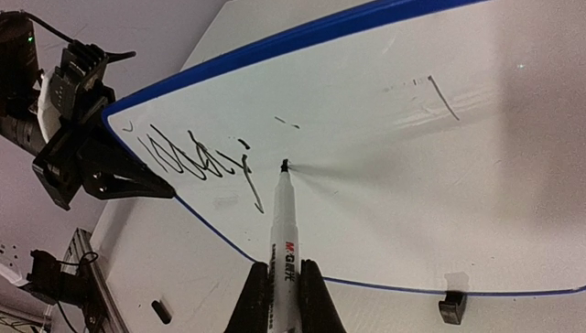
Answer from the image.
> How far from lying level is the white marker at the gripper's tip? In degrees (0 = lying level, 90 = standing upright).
23 degrees
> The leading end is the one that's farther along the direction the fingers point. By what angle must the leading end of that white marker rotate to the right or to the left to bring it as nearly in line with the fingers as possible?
0 degrees
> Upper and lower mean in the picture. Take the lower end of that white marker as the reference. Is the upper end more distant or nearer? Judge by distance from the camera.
More distant
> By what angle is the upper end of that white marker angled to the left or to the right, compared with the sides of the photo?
0 degrees
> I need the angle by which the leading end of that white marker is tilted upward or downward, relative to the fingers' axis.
3 degrees downward
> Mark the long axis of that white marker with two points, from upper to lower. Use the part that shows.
x=285, y=159 and x=283, y=332
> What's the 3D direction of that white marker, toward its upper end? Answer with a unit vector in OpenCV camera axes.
[-0.02, -0.54, 0.84]
